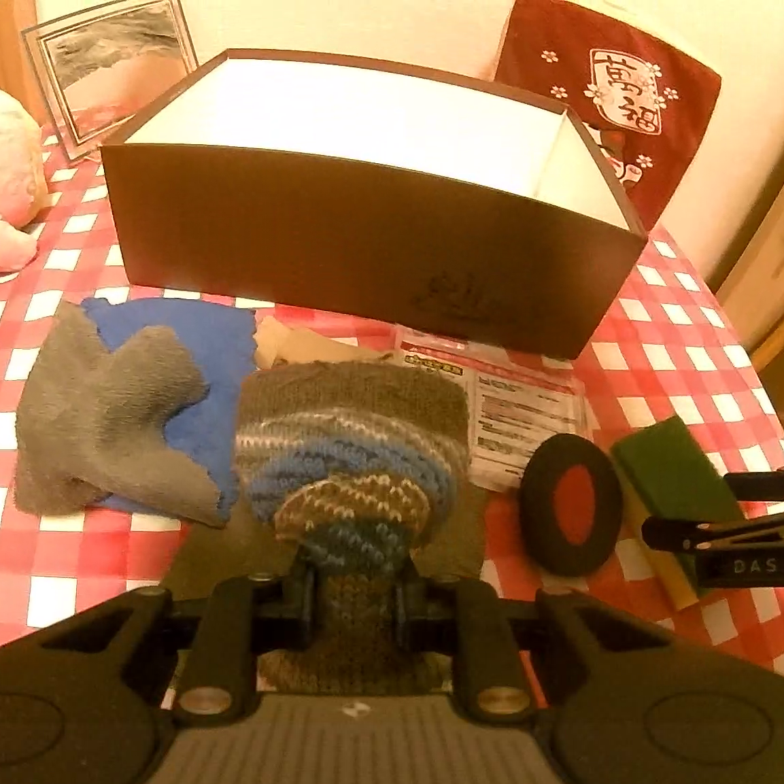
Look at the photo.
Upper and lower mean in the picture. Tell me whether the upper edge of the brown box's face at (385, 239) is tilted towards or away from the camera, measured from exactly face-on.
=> towards the camera
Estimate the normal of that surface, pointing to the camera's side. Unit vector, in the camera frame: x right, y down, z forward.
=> x=-0.10, y=0.79, z=-0.61
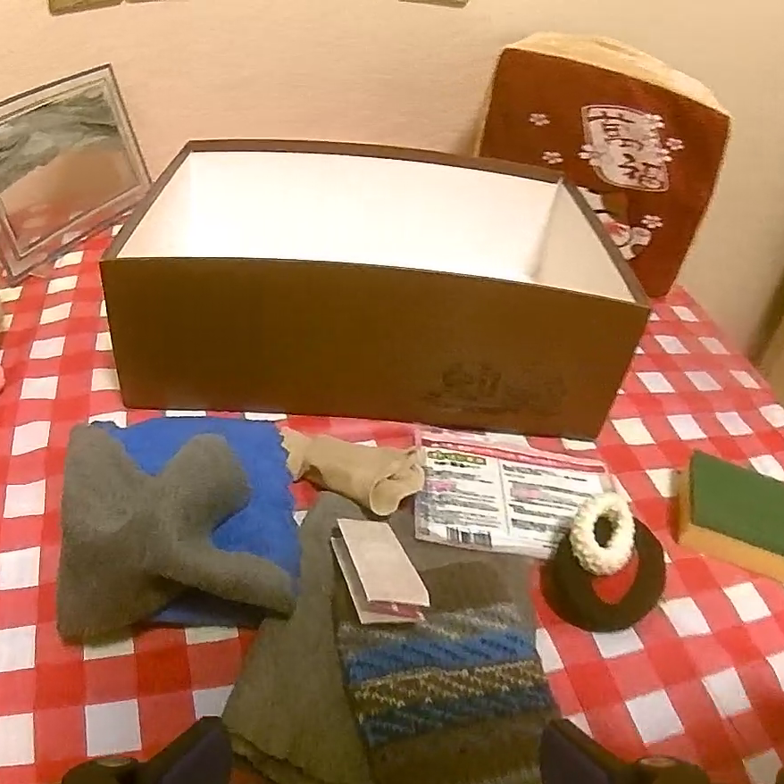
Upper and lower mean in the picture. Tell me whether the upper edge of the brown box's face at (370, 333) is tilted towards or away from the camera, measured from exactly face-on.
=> towards the camera
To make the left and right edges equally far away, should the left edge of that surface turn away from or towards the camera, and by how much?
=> 0°
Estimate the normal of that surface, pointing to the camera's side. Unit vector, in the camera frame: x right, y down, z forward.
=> x=0.02, y=0.63, z=-0.77
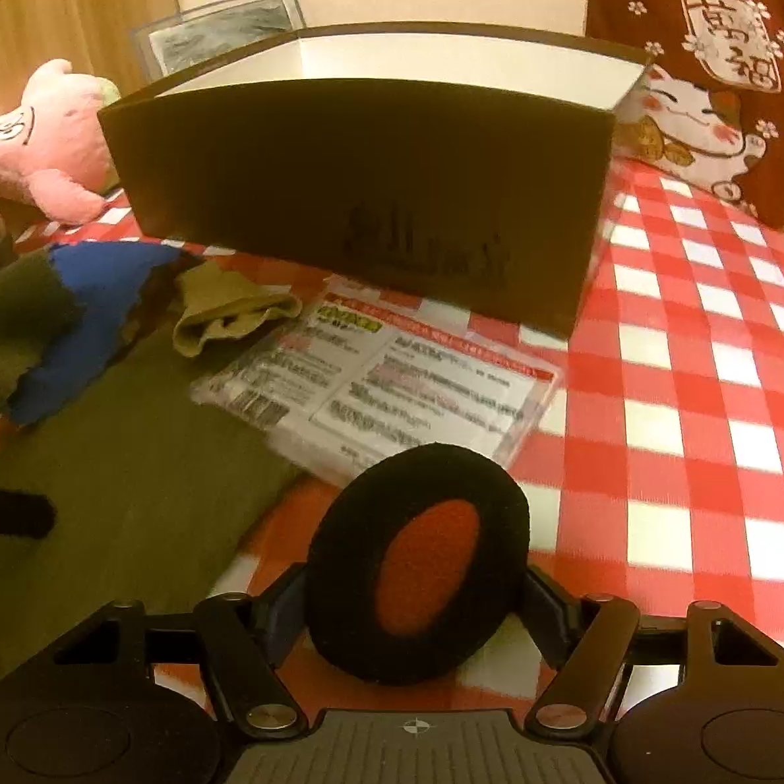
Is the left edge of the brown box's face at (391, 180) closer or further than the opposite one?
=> further
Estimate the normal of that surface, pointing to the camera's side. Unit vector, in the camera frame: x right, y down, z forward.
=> x=-0.48, y=0.70, z=-0.52
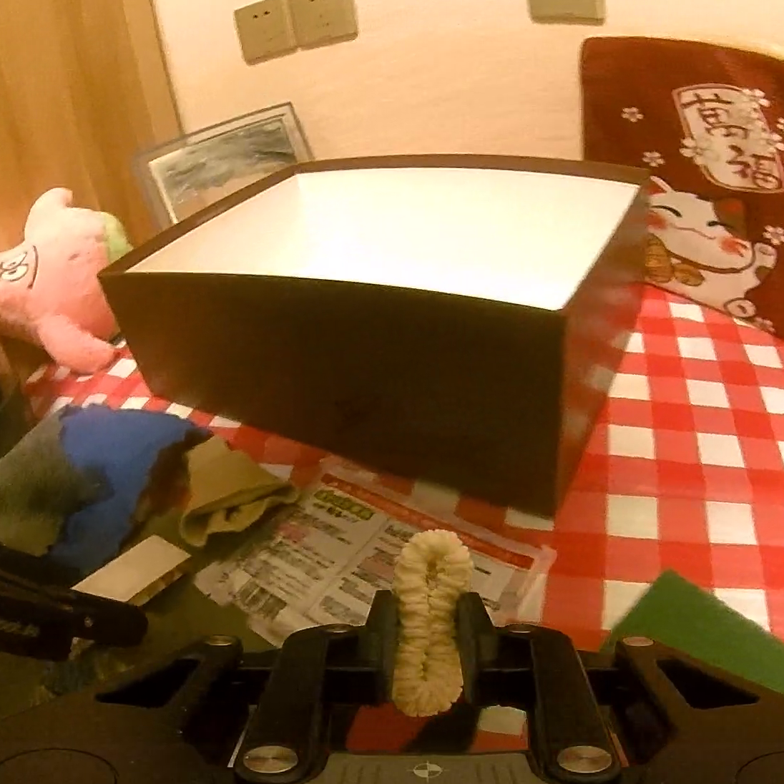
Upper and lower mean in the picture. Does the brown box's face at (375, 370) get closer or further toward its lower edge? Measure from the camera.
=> further
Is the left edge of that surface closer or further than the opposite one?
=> further
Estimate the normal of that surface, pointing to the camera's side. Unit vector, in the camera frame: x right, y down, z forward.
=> x=-0.51, y=0.60, z=-0.62
